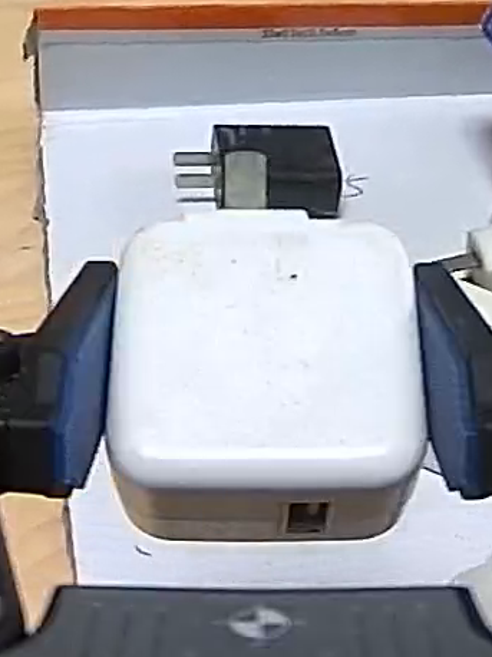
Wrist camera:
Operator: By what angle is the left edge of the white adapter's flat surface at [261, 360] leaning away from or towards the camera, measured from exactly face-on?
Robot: 0°.
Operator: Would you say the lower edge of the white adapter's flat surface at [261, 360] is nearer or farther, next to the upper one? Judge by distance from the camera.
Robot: Nearer.
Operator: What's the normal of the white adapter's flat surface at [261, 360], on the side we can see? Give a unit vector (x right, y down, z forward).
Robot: x=-0.02, y=-0.56, z=-0.83
